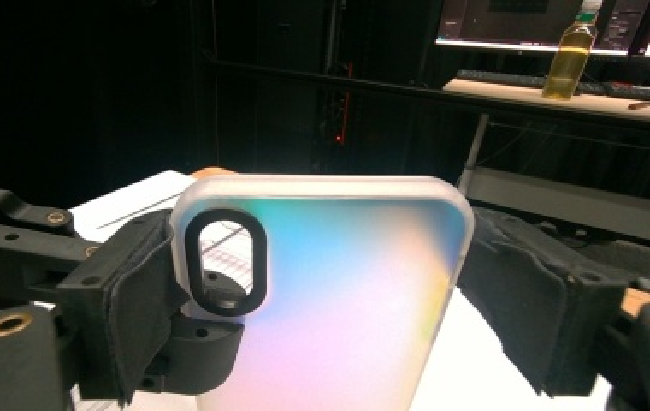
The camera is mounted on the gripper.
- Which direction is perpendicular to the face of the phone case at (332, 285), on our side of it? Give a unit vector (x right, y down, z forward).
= x=0.10, y=0.43, z=-0.90
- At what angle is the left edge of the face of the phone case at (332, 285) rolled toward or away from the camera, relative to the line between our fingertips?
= 0°
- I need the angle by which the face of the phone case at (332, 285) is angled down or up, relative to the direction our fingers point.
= 8° down
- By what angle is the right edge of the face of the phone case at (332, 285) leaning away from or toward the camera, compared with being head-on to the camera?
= 8° away
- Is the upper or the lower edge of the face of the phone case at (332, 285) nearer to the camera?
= upper
